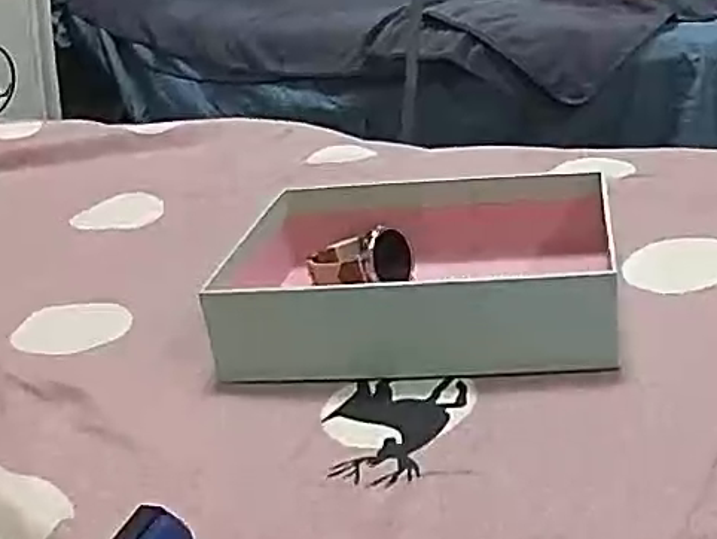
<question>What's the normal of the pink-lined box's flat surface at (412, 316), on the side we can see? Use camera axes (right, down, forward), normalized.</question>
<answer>x=-0.21, y=0.39, z=-0.90</answer>
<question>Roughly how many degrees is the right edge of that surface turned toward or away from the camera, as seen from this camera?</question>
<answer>toward by 10°</answer>
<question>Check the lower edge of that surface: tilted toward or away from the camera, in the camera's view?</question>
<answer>away</answer>
